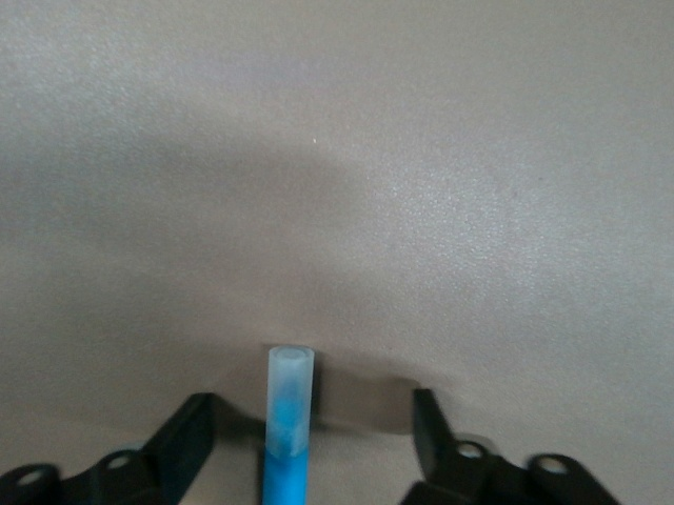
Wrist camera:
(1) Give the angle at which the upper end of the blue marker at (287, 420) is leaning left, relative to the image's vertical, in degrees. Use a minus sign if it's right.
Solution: -2
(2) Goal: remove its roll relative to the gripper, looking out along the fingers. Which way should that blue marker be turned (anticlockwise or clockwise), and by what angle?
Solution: turn it anticlockwise by 3°
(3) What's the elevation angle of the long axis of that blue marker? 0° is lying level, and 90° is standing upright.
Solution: 7°
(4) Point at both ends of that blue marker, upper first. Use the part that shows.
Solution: (291, 346) and (284, 504)
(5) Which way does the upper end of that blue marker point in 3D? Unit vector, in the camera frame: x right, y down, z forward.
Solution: [0.05, -1.00, 0.00]
